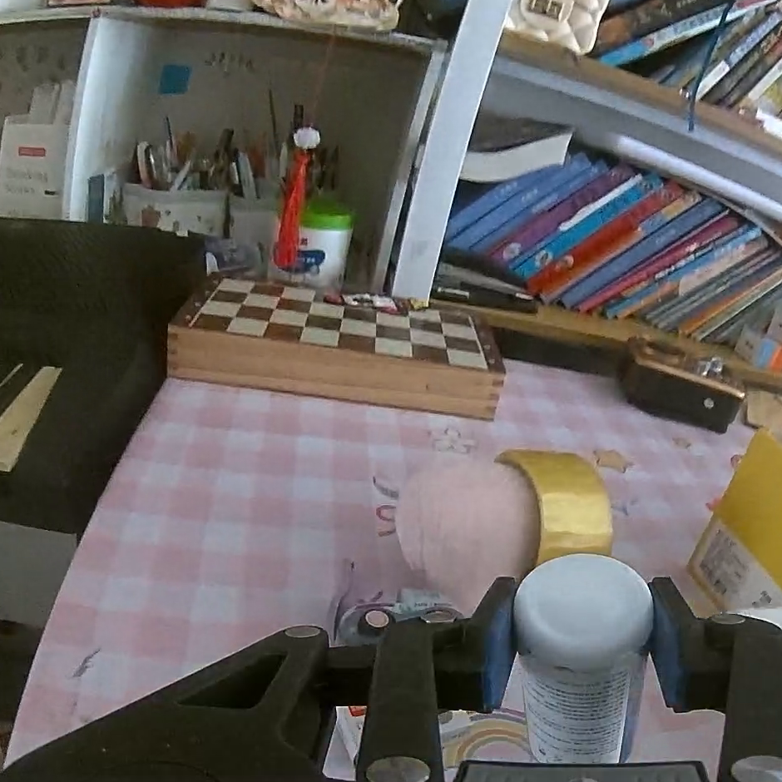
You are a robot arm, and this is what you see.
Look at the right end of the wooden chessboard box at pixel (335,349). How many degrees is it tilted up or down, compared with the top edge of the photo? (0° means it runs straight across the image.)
9° down

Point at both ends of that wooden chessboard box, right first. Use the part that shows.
(504,377) and (169,324)

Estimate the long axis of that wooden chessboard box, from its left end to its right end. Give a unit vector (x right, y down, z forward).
x=0.99, y=0.15, z=0.06

